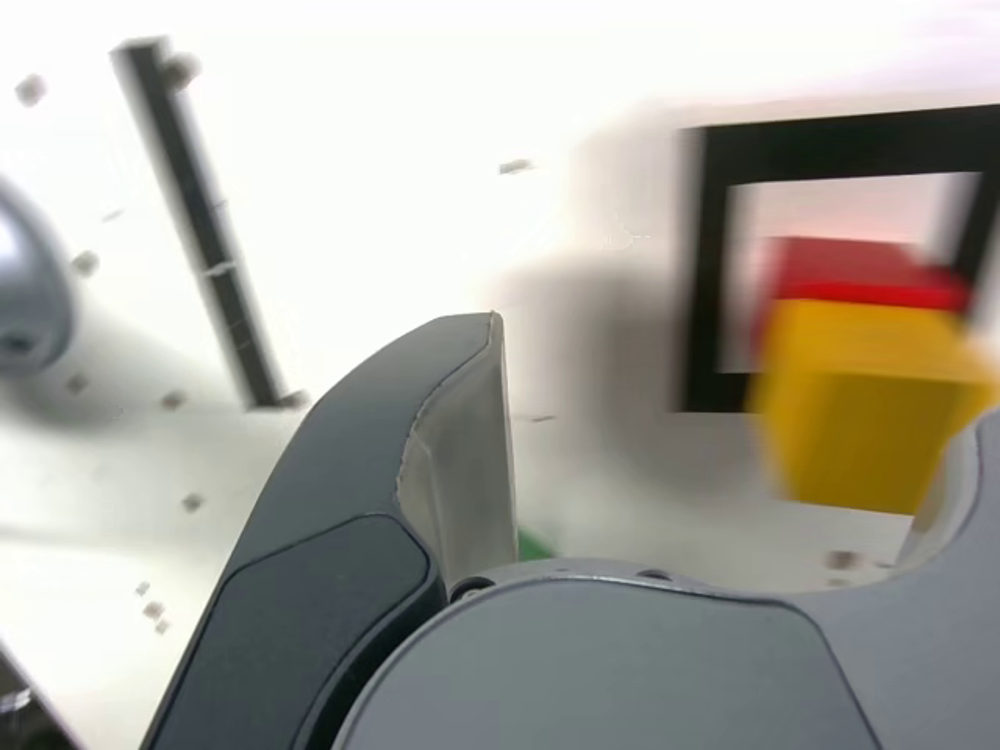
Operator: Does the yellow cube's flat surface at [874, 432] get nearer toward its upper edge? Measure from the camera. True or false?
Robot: true
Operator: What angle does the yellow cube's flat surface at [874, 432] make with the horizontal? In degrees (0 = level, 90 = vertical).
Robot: 3 degrees
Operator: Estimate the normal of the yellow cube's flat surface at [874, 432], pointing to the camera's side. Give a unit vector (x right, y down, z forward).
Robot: x=-0.21, y=0.49, z=-0.85
